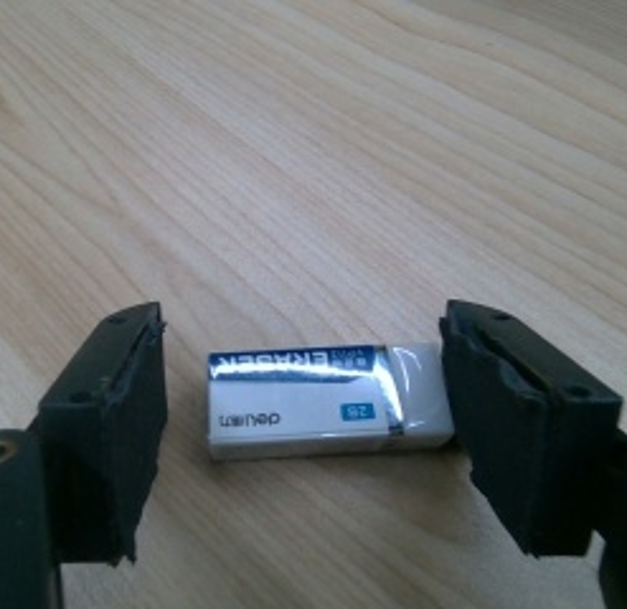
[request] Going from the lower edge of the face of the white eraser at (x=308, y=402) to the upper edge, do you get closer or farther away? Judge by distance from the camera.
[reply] Farther away
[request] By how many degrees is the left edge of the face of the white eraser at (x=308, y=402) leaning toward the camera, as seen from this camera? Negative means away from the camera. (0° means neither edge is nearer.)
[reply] 6
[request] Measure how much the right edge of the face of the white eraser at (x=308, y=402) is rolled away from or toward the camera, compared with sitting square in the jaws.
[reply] 0 degrees
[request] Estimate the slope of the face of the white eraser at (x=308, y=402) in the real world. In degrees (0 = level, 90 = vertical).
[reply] 3 degrees
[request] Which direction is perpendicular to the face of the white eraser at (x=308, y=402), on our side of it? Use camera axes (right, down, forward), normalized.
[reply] (0.10, -0.47, -0.88)
